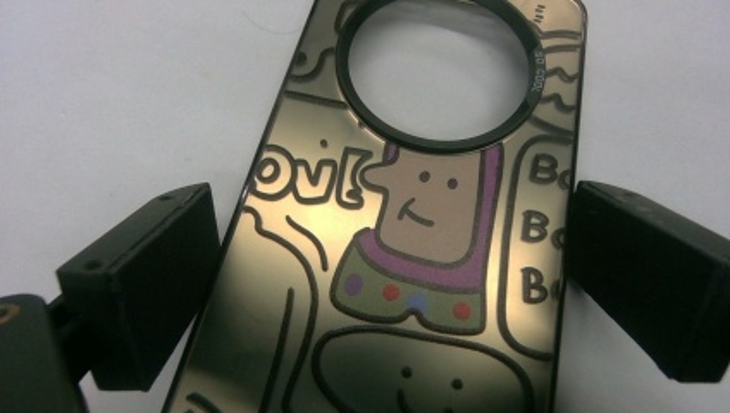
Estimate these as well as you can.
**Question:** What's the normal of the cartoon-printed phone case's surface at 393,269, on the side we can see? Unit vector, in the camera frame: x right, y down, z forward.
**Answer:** x=0.00, y=-0.31, z=-0.95

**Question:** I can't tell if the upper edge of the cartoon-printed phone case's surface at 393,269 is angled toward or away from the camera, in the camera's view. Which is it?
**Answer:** away

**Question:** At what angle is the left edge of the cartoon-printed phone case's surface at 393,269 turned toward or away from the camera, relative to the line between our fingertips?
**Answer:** 0 degrees

